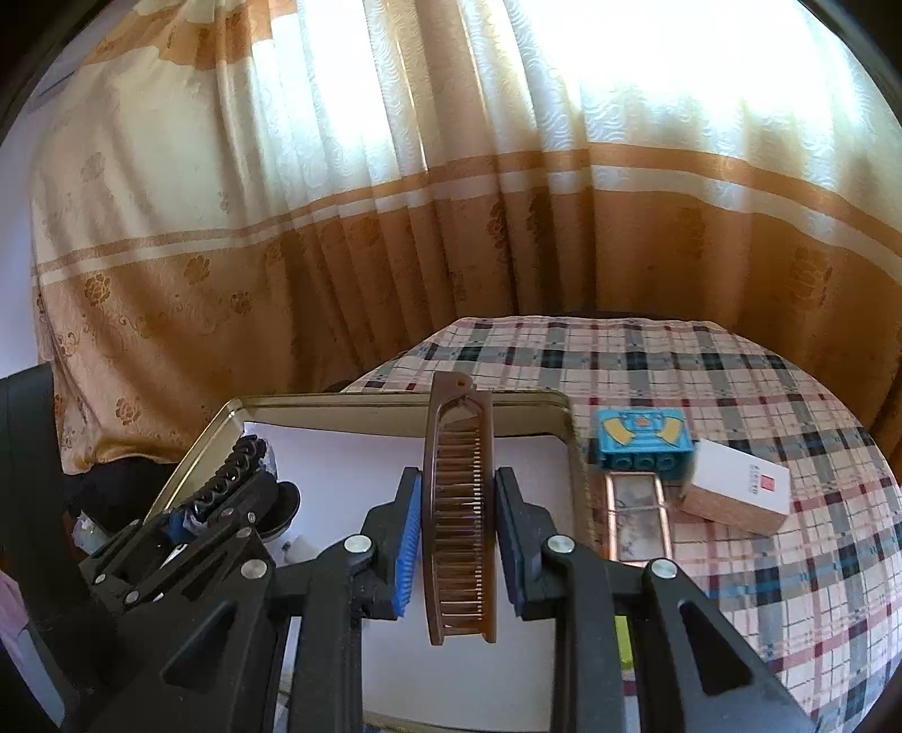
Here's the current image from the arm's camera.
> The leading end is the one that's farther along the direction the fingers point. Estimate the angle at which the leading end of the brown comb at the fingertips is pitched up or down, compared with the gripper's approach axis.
Up by 51°.
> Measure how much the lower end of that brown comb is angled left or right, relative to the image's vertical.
Left by 1°.
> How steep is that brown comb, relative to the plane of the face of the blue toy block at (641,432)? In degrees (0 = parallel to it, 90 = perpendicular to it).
27°.
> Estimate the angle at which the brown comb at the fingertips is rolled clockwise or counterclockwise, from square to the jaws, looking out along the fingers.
Clockwise by 1°.
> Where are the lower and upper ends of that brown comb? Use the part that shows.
(458,646) and (461,371)
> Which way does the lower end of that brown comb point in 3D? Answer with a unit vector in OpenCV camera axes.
[-0.02, 0.88, -0.47]
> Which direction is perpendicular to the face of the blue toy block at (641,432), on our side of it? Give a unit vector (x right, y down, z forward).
[-0.20, -0.81, -0.55]
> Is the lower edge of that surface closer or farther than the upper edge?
Closer.
